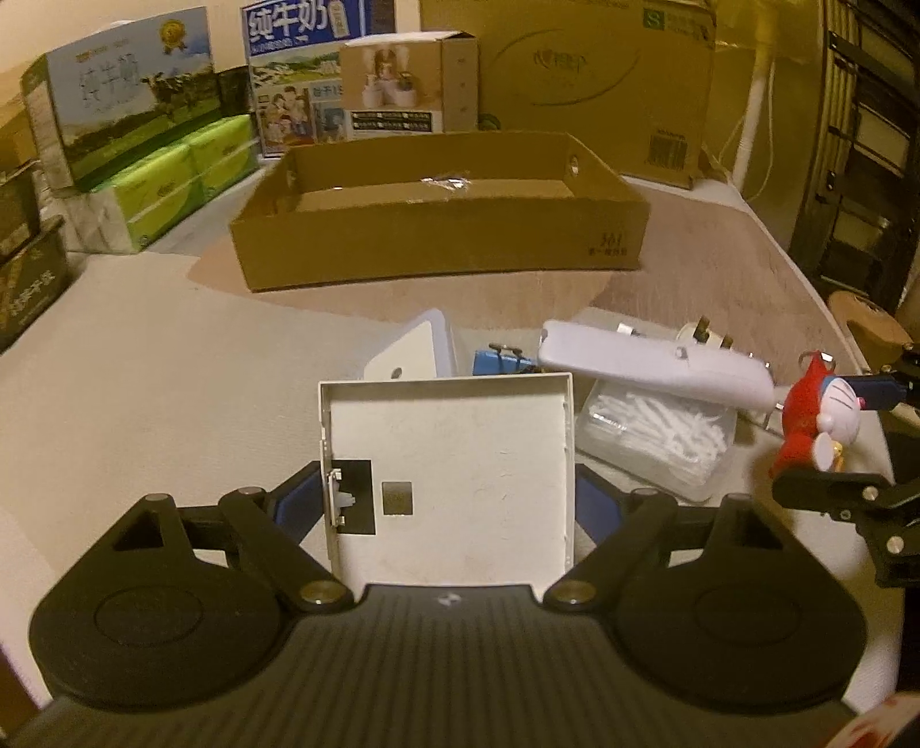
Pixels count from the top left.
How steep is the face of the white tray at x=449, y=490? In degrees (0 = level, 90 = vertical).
33°

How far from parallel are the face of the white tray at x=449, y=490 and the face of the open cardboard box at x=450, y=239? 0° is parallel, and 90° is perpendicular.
58°

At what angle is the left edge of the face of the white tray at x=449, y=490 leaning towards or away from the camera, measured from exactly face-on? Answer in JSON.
{"direction": "away", "degrees": 3}

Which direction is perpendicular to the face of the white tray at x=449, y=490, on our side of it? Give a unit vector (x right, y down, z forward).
[-0.02, -0.18, -0.98]

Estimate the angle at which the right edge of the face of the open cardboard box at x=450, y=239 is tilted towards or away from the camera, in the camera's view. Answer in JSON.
{"direction": "away", "degrees": 6}

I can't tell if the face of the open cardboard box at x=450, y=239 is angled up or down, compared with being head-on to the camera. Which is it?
down

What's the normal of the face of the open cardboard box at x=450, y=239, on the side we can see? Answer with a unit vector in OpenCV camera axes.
[0.11, 0.73, -0.67]

